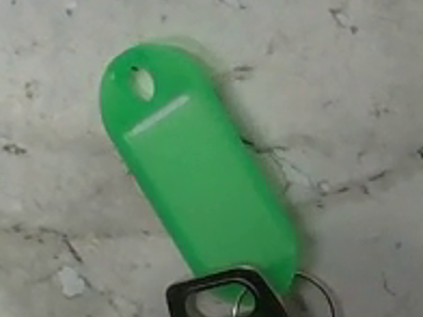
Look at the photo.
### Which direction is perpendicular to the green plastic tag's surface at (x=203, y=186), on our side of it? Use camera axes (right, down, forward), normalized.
[-0.29, 0.20, -0.94]

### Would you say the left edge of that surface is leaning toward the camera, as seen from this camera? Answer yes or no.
No.

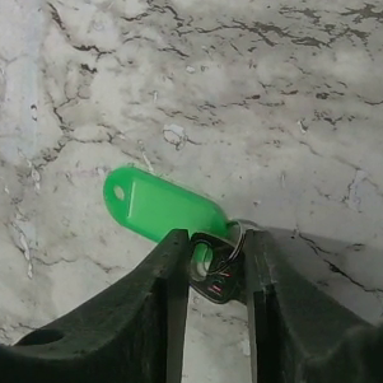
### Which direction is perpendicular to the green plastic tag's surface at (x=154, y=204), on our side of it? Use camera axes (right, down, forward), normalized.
[-0.56, 0.15, -0.82]

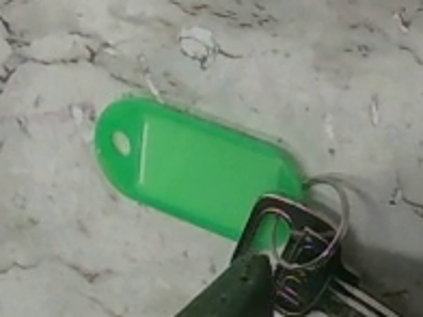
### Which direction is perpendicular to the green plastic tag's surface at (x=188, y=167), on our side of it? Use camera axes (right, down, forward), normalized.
[-0.55, 0.22, -0.81]

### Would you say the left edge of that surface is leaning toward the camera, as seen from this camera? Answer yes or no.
No.

